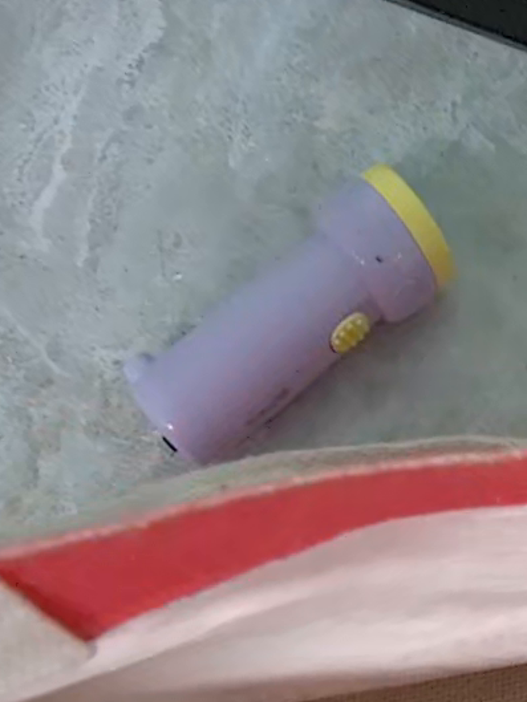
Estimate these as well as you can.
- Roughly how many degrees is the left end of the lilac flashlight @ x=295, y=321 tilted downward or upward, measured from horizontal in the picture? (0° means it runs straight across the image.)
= 40° downward
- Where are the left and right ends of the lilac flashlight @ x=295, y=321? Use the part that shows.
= x=158, y=434 and x=428, y=211
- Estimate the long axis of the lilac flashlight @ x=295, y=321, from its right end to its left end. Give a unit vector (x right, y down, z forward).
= (-0.77, 0.64, 0.01)
